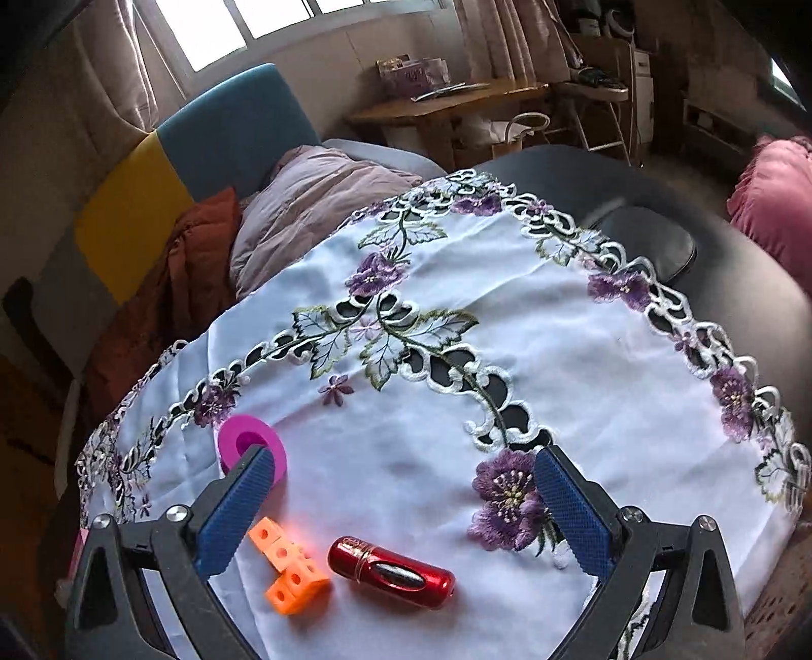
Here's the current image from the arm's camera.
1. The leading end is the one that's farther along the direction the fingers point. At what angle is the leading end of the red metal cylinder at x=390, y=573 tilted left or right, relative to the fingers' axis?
left by 65 degrees
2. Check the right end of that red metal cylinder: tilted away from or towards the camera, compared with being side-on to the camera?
towards
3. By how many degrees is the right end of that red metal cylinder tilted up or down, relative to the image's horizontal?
down by 20 degrees
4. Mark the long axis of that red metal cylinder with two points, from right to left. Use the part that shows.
x=452, y=593 and x=330, y=548
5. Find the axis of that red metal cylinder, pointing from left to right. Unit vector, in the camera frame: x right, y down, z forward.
x=0.91, y=0.08, z=-0.41
